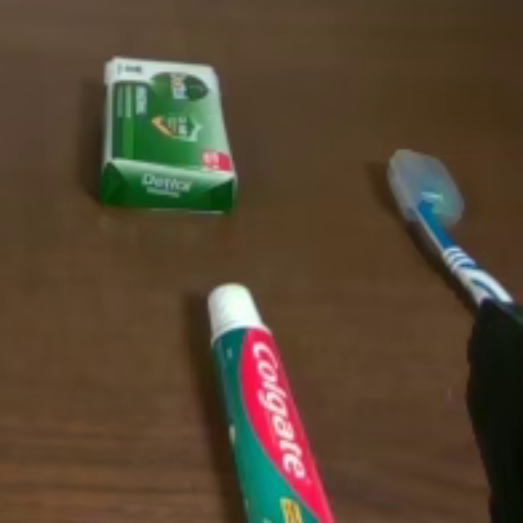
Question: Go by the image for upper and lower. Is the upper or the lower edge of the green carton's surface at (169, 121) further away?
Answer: Upper

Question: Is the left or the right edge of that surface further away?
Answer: Right

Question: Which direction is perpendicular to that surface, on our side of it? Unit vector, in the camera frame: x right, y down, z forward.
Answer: (0.20, -0.70, -0.69)

